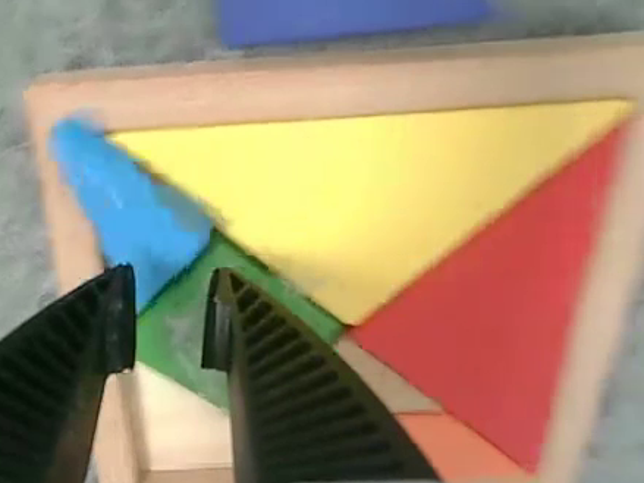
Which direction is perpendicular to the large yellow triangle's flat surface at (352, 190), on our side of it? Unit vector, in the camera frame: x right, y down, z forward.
x=0.15, y=0.53, z=-0.84
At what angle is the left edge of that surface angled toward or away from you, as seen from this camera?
toward by 12°
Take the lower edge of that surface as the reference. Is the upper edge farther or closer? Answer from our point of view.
closer
